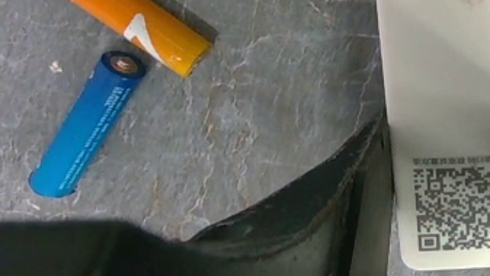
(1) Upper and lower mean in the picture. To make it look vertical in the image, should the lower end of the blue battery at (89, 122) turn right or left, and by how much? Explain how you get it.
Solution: Ends: lower (44, 196); upper (130, 54)
Result: Turn it right by 31 degrees
